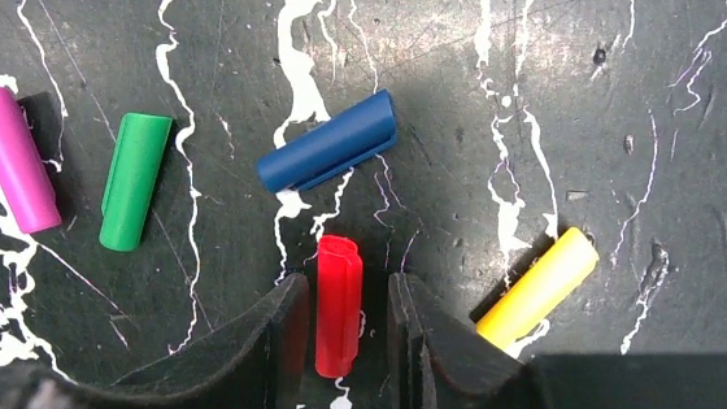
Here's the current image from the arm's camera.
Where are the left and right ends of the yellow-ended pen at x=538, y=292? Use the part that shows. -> x=485, y=340 and x=592, y=241
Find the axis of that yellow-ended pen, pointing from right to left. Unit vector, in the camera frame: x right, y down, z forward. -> [-0.65, 0.72, 0.24]
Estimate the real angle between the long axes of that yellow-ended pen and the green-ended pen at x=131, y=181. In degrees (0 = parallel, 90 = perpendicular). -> 22 degrees
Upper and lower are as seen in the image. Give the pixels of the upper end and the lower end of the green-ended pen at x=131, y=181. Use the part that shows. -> x=146, y=111 and x=116, y=250
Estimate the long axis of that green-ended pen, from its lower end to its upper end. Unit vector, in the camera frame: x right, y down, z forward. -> [0.32, -0.92, -0.23]
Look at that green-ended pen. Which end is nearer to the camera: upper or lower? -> the upper end
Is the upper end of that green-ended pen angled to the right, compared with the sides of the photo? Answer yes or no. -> yes
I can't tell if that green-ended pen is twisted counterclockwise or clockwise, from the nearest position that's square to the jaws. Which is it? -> clockwise
